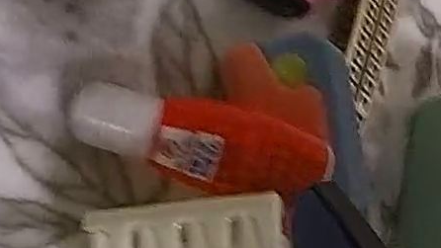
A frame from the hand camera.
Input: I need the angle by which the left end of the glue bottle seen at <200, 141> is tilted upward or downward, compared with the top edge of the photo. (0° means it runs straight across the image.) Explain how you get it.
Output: Ends: left <71, 107>; right <330, 173>
Result: Upward by 14 deg.
